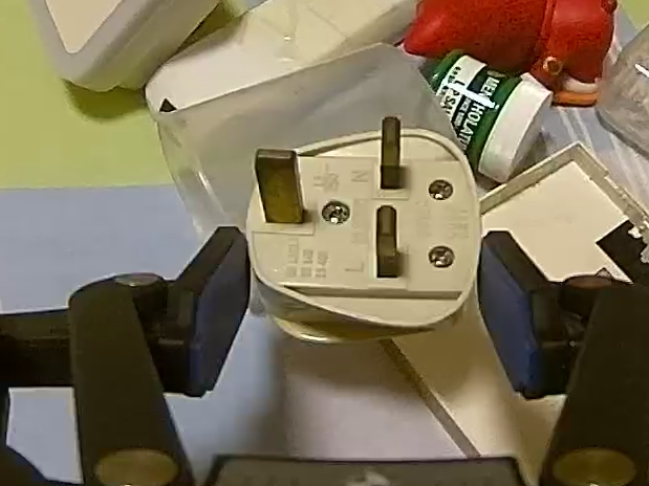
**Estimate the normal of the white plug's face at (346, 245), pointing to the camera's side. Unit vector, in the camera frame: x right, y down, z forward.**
[-0.05, -0.41, -0.91]

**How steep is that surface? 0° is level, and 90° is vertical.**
7°

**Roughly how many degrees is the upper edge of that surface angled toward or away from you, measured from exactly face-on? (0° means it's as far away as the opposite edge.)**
Away by 24°

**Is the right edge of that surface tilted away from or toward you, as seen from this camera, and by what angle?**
Toward by 1°

